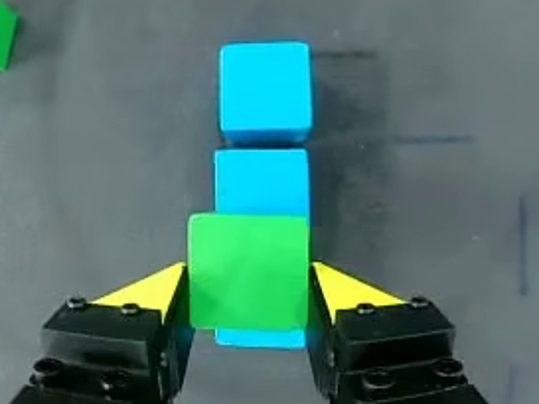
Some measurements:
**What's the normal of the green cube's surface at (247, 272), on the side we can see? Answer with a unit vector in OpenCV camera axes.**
x=-0.01, y=-0.04, z=-1.00

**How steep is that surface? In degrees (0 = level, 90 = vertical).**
2 degrees

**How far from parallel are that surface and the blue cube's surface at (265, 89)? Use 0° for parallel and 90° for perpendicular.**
4 degrees

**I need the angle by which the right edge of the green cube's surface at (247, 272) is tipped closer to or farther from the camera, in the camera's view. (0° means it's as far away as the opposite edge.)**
4 degrees closer

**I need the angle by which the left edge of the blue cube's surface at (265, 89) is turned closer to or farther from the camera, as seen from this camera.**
3 degrees farther

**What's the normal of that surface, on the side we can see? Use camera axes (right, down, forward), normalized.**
x=-0.04, y=0.02, z=-1.00

